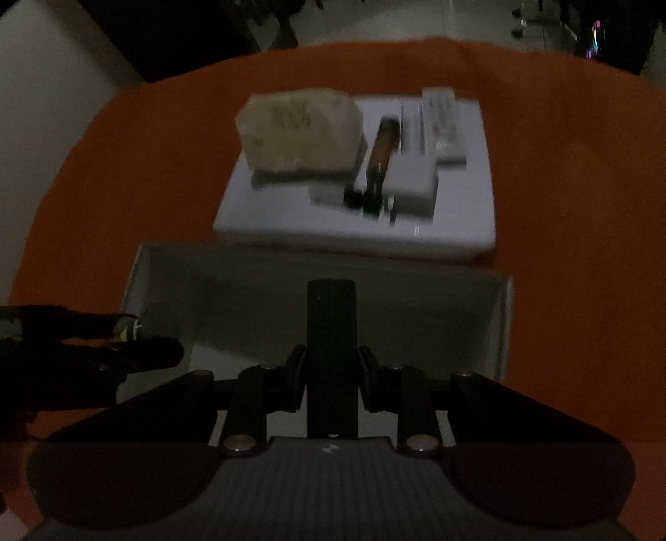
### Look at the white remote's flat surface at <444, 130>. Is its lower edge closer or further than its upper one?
closer

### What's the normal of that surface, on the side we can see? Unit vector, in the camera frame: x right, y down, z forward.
x=-0.29, y=-0.32, z=-0.90

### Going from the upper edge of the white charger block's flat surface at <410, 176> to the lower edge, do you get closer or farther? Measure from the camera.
closer

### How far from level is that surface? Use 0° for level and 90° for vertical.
5 deg

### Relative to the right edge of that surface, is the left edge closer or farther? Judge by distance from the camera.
farther

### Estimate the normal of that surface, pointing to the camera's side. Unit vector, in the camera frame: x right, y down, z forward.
x=-0.33, y=-0.37, z=-0.87

